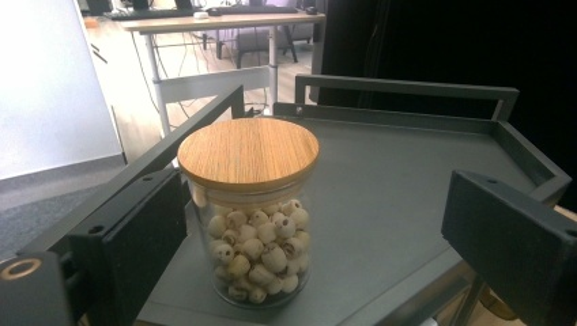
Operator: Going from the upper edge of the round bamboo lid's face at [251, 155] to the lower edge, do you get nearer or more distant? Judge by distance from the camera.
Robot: Nearer.
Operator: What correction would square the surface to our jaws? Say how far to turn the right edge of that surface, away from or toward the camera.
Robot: Turn it toward the camera by 1°.
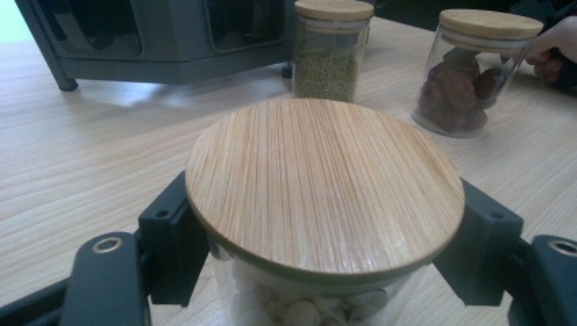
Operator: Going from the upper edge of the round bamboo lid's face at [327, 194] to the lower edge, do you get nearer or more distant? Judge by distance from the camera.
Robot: Nearer.
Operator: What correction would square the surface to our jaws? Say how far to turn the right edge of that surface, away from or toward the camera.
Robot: Turn it toward the camera by 2°.
